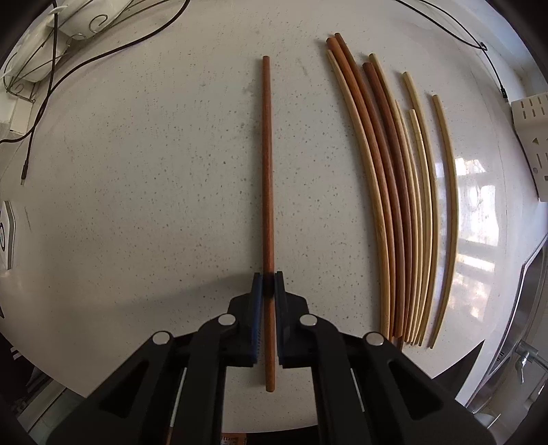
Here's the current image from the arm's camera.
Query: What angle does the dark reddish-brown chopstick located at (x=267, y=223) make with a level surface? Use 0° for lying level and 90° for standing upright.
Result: 1°
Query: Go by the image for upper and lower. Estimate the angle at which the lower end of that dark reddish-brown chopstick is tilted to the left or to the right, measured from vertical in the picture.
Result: 1° right
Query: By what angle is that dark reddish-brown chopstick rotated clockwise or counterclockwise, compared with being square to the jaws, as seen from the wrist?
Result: 1° CCW
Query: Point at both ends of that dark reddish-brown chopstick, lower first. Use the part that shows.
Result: (x=270, y=392) and (x=266, y=55)
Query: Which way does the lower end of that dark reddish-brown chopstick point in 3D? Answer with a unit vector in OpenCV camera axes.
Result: (0.01, 1.00, 0.06)
